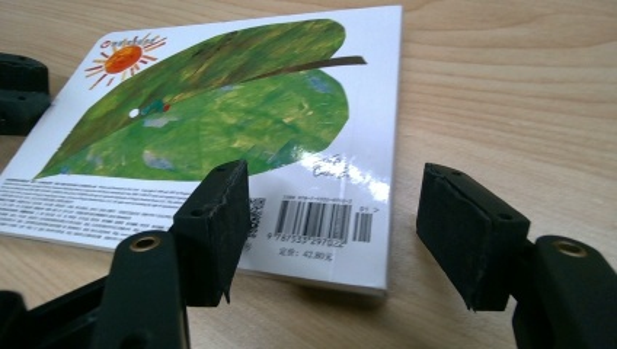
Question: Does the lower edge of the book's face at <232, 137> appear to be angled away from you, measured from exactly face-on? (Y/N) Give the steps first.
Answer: Normal (right, down, forward): [-0.19, -0.51, -0.84]
Result: N

